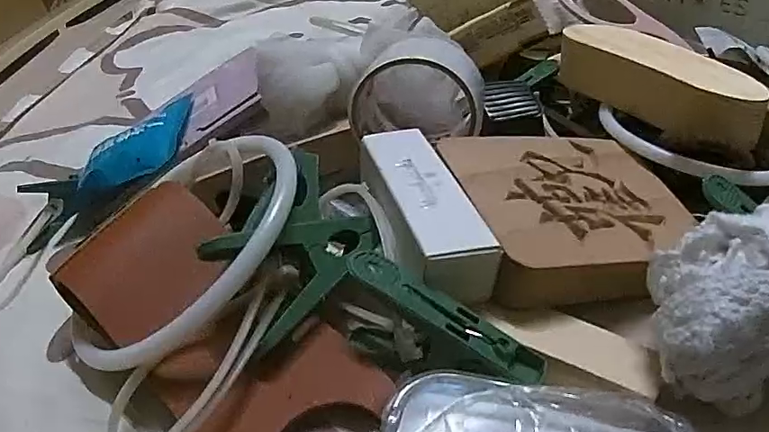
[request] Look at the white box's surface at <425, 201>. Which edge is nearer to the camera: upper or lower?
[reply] lower
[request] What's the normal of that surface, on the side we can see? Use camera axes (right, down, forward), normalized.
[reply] (-0.01, -0.81, -0.58)
